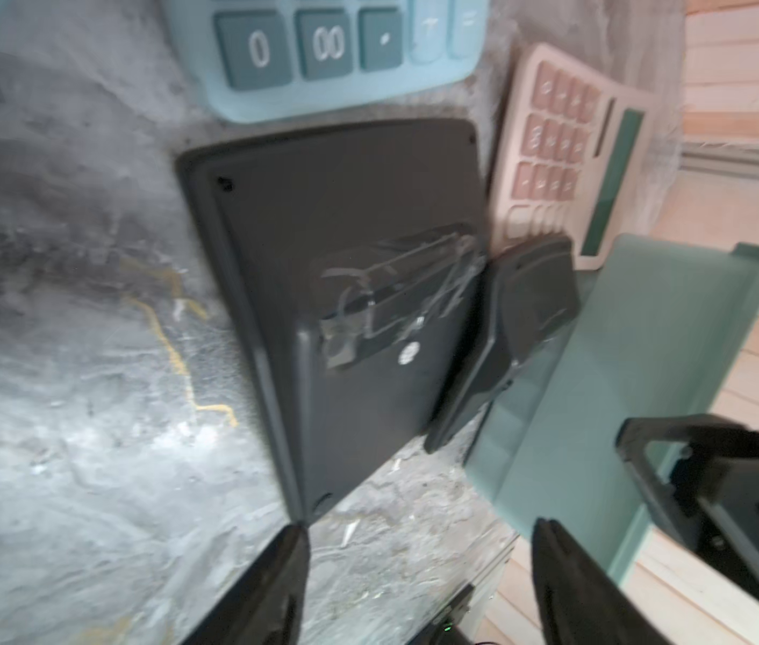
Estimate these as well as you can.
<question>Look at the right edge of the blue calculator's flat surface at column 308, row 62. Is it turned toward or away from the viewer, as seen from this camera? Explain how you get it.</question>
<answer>Normal (right, down, forward): x=0.66, y=0.46, z=-0.59
Result: Away from the viewer</answer>
